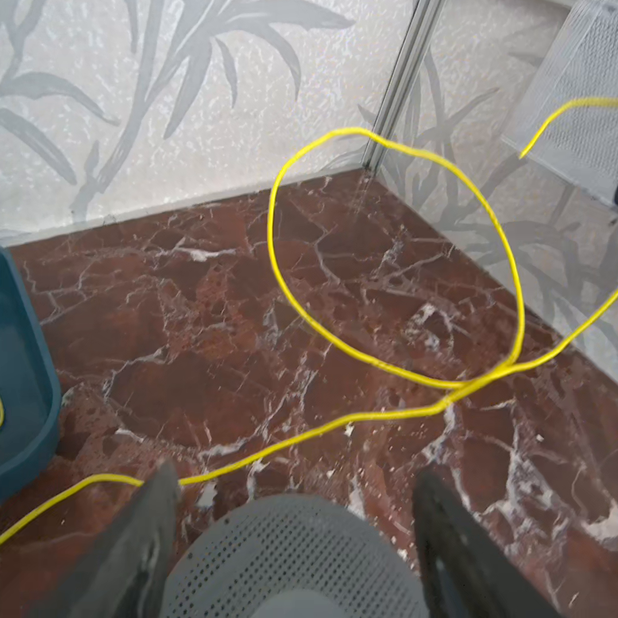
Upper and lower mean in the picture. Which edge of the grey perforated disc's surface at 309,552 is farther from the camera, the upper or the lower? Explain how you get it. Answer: Normal (right, down, forward): (0.25, -0.65, -0.72)
Result: the upper edge
